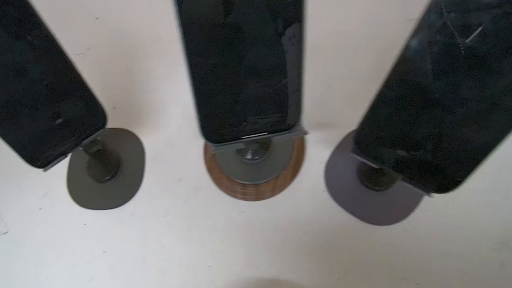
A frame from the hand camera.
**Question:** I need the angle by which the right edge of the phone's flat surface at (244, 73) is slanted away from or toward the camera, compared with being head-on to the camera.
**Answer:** 3 degrees away

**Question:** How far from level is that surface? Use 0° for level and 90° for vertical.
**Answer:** 55 degrees

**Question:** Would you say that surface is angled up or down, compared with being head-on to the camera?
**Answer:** down

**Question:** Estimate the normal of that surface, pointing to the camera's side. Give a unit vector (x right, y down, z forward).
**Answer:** x=0.09, y=0.39, z=-0.92

